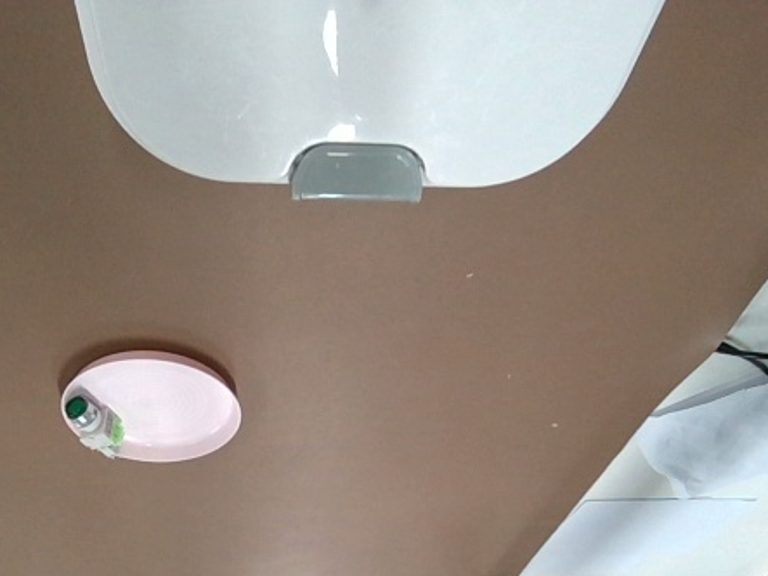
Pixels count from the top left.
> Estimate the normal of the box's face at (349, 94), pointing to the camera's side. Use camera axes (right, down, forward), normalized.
x=0.14, y=0.69, z=-0.71
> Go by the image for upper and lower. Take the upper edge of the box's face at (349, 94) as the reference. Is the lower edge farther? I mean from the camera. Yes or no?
yes
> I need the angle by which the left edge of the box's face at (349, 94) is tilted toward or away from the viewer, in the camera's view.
toward by 7 degrees
